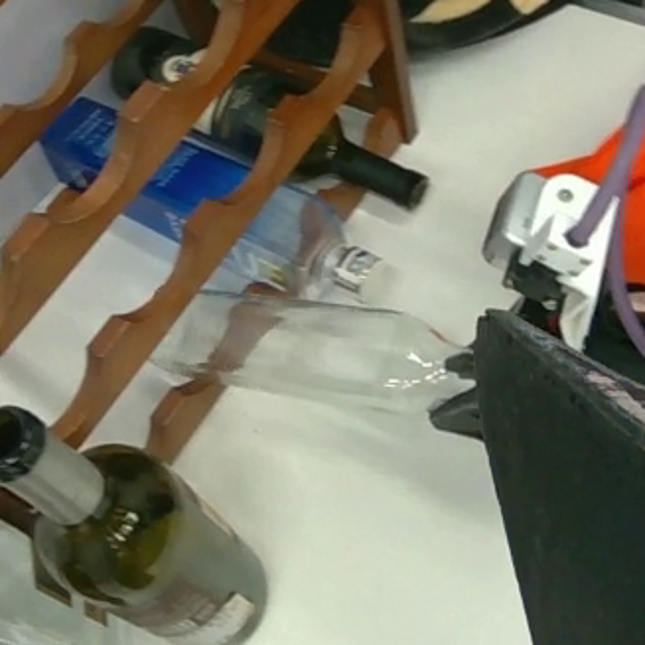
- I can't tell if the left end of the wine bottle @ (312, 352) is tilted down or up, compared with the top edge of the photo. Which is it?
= Up.
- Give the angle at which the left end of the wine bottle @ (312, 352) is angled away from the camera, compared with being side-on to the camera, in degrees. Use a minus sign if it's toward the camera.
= 35
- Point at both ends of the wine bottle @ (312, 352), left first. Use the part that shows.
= (157, 326) and (473, 379)
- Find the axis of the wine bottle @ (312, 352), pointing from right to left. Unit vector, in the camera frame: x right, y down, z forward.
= [-0.83, -0.11, 0.55]
